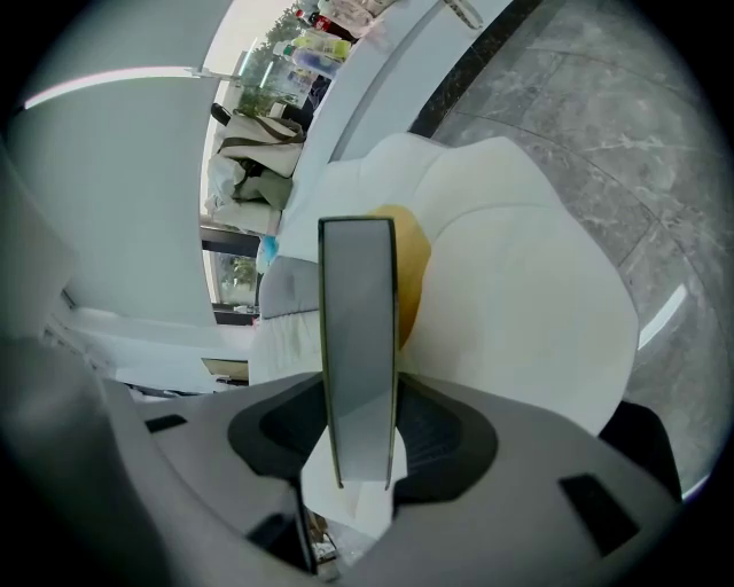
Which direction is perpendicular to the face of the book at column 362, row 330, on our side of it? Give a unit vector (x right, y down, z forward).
(0.04, 0.00, -1.00)
